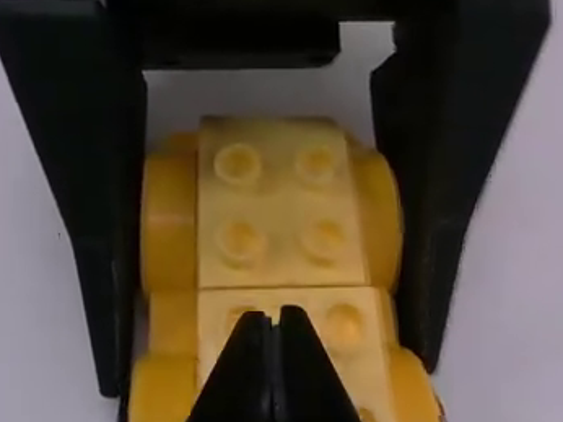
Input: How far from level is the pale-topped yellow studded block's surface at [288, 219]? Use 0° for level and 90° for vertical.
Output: 5°
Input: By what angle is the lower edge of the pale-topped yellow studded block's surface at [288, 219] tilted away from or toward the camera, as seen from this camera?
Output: 23° toward the camera
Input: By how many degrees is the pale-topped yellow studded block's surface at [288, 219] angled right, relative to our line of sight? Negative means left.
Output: 6
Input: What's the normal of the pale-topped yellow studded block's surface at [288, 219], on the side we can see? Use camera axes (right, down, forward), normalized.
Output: (0.09, -0.41, -0.91)
